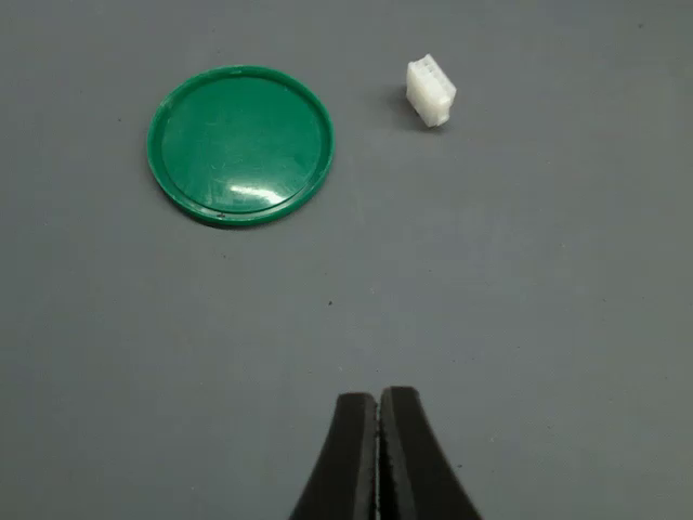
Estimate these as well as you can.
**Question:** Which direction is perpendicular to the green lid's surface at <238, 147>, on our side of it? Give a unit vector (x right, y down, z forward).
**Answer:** (0.04, -0.40, -0.92)

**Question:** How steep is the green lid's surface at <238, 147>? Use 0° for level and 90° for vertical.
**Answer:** 1°

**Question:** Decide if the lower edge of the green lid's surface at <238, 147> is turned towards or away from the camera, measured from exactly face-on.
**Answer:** towards the camera

